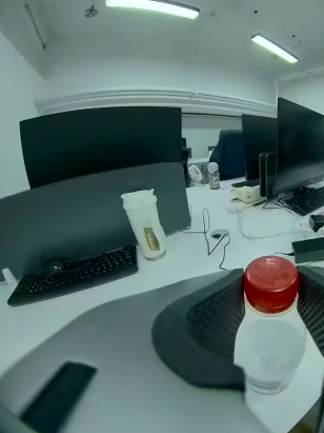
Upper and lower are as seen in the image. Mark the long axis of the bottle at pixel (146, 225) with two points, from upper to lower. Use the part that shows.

(136, 190) and (158, 258)

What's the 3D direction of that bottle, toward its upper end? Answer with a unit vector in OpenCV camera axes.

x=-0.27, y=-0.92, z=-0.28

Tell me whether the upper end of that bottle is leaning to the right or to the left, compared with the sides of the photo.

left

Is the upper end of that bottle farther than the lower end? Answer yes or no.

no

